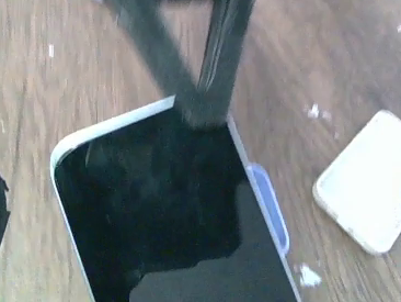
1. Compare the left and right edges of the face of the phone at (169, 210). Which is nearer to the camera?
left
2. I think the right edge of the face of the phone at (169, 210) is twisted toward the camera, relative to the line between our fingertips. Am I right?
no
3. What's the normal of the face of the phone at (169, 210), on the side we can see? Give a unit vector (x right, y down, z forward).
(0.26, 0.06, -0.96)
